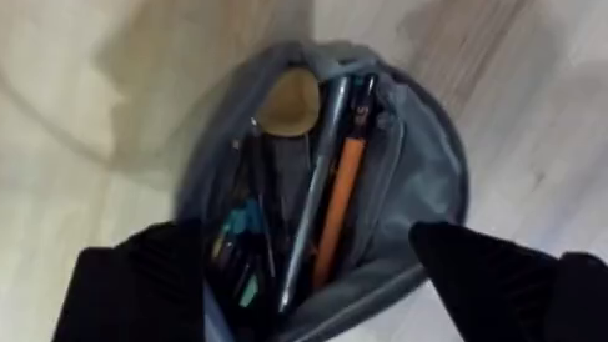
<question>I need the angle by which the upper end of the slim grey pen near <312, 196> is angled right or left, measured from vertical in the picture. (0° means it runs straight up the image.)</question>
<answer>15° right</answer>
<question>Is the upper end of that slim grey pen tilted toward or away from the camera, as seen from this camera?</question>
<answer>Toward</answer>
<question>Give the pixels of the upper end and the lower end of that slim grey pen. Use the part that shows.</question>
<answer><344, 76> and <282, 312></answer>
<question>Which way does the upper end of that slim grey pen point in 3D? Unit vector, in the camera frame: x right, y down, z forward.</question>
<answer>[0.23, -0.95, -0.20]</answer>
